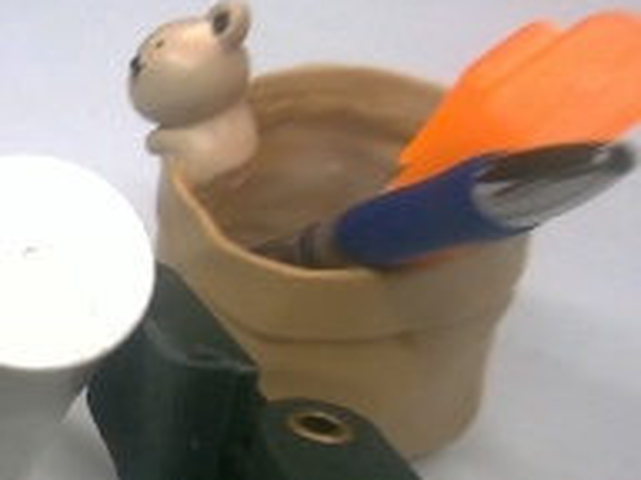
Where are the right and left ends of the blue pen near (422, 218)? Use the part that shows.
(632, 158) and (260, 264)
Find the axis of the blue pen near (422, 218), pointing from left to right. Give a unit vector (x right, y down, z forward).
x=0.42, y=-0.14, z=-0.90
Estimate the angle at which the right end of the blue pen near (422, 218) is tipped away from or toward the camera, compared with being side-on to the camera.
Toward by 60 degrees.
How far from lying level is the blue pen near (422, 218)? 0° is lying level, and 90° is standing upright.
46 degrees.
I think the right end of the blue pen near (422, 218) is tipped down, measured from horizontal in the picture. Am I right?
Nope.
